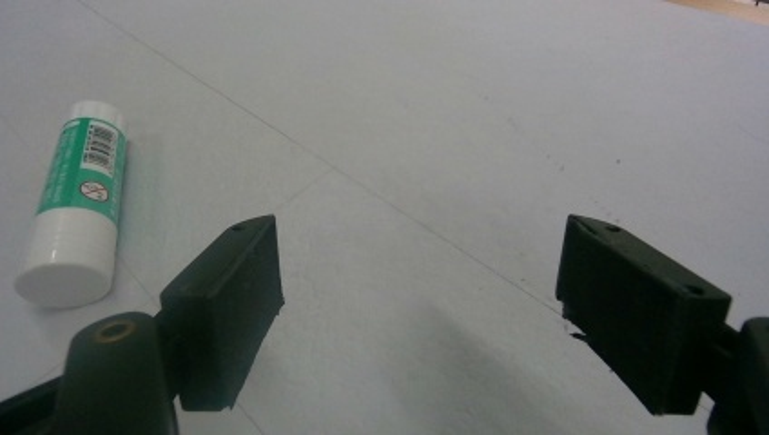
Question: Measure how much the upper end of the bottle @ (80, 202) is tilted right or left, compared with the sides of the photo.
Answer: 11° right

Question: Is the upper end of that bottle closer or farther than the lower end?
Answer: farther

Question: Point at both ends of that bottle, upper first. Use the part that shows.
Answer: (99, 101) and (60, 307)

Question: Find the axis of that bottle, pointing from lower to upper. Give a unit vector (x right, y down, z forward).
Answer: [-0.32, -0.74, 0.59]

